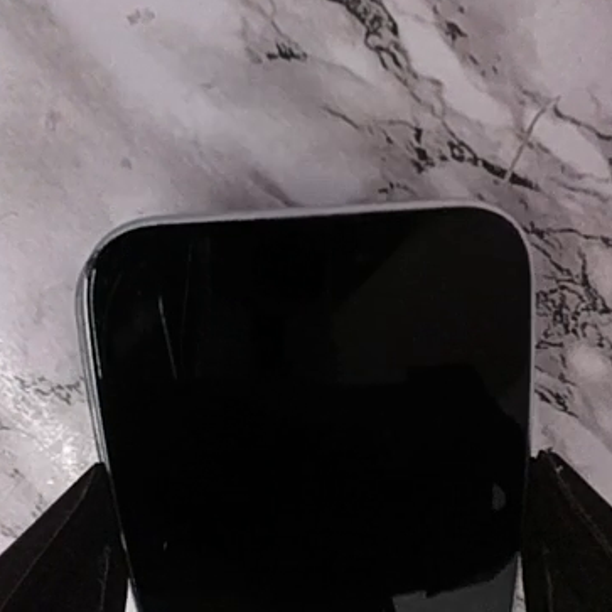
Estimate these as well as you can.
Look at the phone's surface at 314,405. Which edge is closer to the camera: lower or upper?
upper
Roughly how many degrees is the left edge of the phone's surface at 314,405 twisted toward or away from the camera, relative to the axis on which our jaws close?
toward by 5 degrees
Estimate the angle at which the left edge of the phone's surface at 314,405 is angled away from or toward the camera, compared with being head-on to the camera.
toward by 5 degrees
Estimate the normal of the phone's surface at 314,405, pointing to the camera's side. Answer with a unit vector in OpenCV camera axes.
[0.07, 0.15, -0.99]
